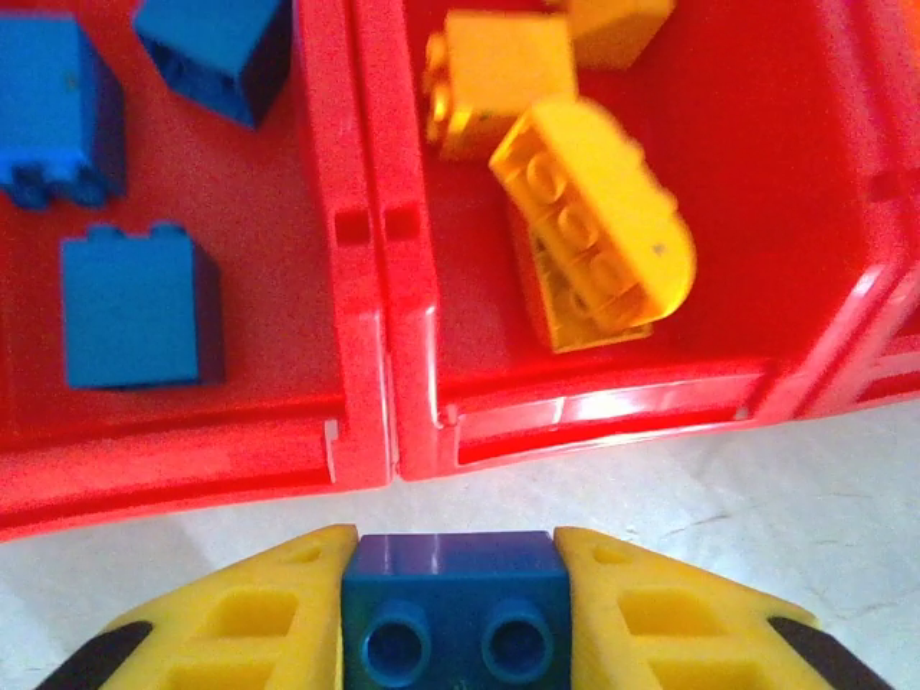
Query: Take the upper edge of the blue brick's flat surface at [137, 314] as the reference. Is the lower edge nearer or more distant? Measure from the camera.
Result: nearer
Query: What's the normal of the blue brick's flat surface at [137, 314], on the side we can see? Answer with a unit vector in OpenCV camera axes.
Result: (0.17, -0.09, -0.98)
